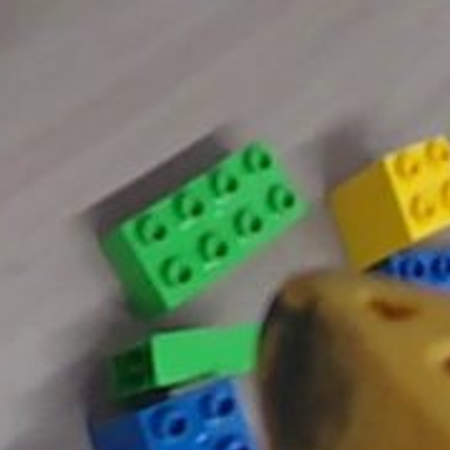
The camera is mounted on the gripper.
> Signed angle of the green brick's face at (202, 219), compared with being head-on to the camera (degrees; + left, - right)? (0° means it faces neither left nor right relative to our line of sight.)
-27
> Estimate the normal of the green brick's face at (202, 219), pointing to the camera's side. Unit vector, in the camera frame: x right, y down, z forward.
(0.46, -0.25, -0.85)
